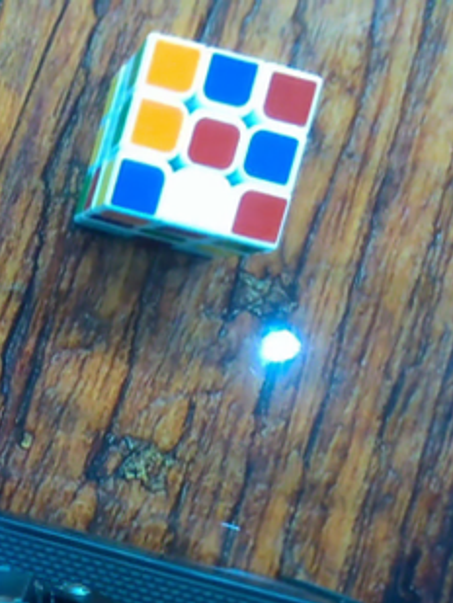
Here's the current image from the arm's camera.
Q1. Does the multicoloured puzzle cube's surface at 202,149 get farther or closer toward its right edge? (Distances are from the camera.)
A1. farther

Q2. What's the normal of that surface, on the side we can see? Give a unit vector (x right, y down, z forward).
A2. x=0.31, y=0.01, z=-0.95

